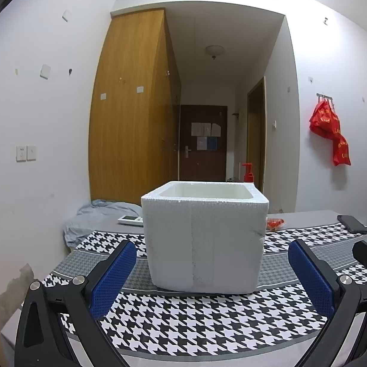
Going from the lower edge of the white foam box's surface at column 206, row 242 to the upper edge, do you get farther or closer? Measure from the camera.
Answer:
closer
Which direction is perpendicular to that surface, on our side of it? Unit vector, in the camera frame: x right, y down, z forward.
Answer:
(-0.19, 0.15, -0.97)
